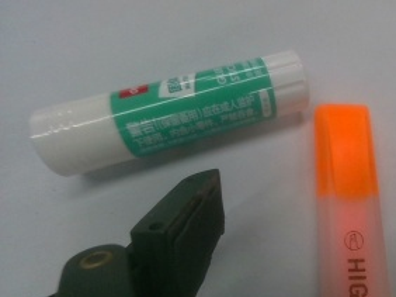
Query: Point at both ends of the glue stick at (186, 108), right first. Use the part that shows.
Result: (305, 72) and (37, 153)
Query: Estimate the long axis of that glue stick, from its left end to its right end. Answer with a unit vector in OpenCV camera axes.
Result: x=0.94, y=-0.32, z=-0.12
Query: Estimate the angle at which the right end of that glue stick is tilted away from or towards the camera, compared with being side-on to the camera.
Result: 8 degrees towards
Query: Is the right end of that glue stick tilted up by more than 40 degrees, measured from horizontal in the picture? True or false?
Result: false
